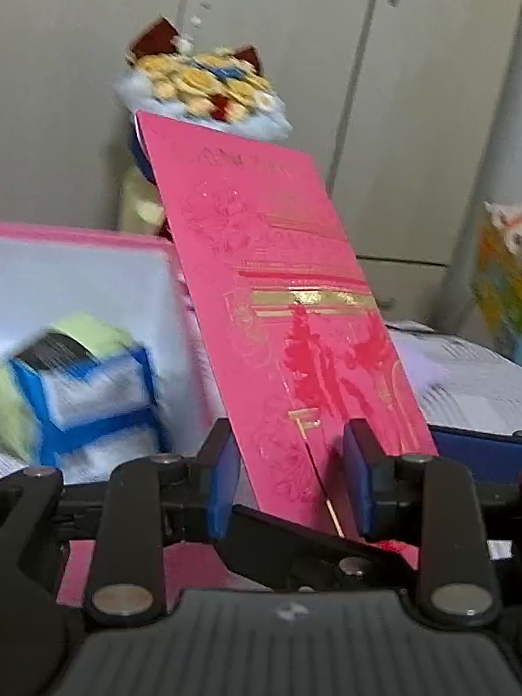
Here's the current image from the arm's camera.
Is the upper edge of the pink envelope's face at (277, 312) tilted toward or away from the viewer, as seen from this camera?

Away.

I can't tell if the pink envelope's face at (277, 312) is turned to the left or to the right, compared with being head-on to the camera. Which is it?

Right.

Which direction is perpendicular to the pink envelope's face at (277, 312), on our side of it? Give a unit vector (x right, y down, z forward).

[0.55, -0.38, -0.75]

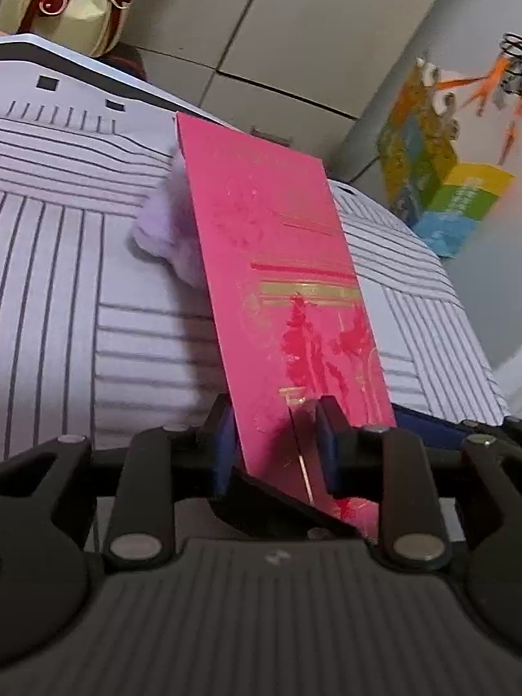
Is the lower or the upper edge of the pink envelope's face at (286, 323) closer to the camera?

Lower.

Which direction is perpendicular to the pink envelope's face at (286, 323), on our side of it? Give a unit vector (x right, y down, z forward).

[0.58, -0.25, -0.77]

